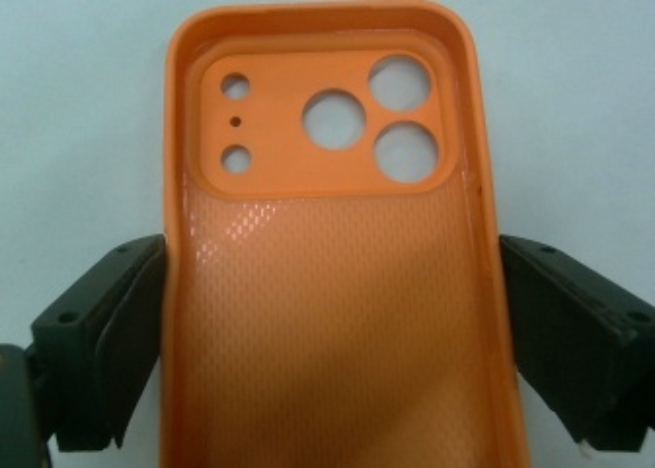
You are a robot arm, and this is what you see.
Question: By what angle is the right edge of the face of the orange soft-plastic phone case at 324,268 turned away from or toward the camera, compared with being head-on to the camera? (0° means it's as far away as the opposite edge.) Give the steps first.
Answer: Normal (right, down, forward): [0.06, -0.18, -0.98]
Result: 3 deg away.

